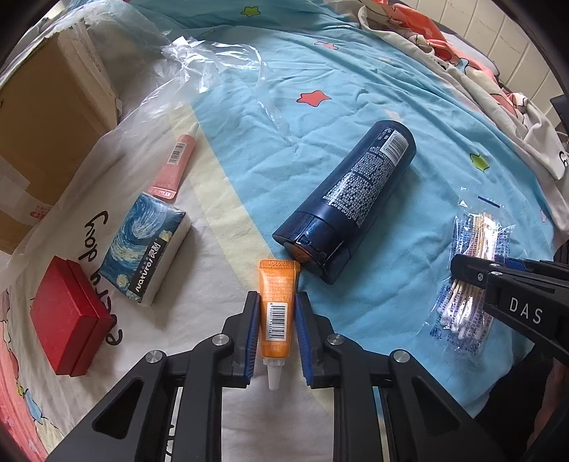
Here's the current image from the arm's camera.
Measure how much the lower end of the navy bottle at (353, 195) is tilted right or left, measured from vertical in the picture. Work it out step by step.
Ends: lower (300, 265); upper (402, 124)
Result: left by 36°
